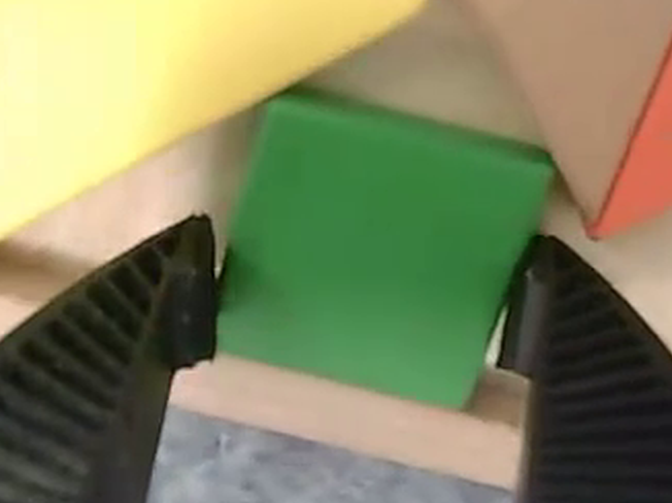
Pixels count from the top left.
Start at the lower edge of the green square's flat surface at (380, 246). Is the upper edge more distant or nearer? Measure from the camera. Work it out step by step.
Normal (right, down, forward): [-0.01, 0.47, -0.88]
Result: Nearer.

